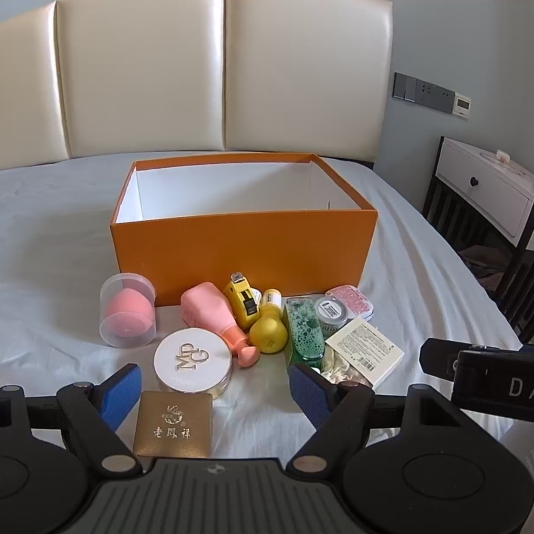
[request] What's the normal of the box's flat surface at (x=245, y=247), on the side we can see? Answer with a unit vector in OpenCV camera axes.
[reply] x=0.22, y=0.59, z=-0.78
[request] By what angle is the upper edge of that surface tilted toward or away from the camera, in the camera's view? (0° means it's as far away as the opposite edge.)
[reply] 33 degrees toward the camera
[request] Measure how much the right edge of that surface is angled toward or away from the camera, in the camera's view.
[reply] 12 degrees away from the camera
